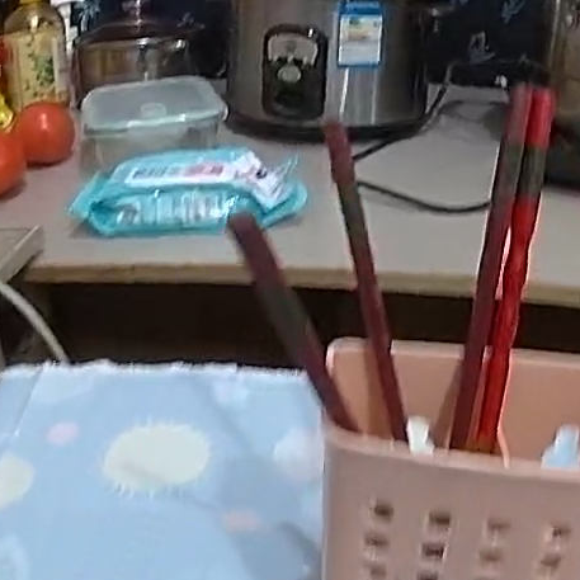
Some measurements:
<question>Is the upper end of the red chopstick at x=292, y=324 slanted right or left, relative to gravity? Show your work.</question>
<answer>Ends: upper x=235, y=213; lower x=349, y=436
Axis, lower to upper (right, down, forward): x=-0.35, y=-0.72, z=-0.60
Up: x=0.01, y=-0.88, z=-0.48
Result: left</answer>
